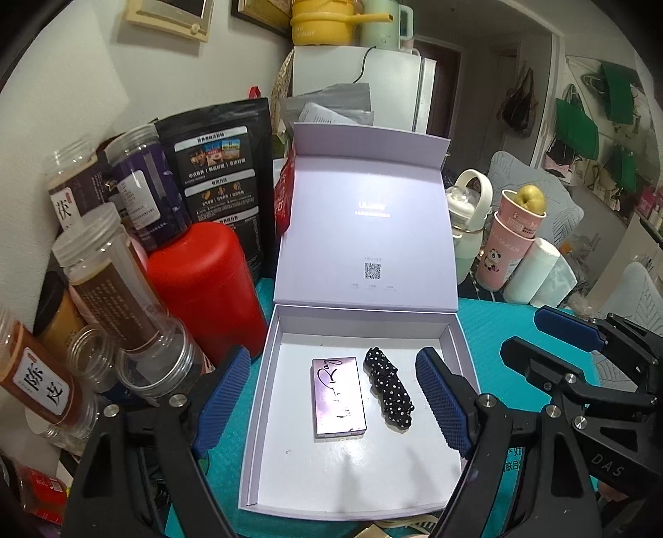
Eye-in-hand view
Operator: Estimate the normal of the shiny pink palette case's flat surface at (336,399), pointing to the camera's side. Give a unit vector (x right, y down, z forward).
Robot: (0.05, -0.74, -0.68)
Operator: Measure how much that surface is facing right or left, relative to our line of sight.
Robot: 4° right
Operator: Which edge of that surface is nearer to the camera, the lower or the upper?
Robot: lower
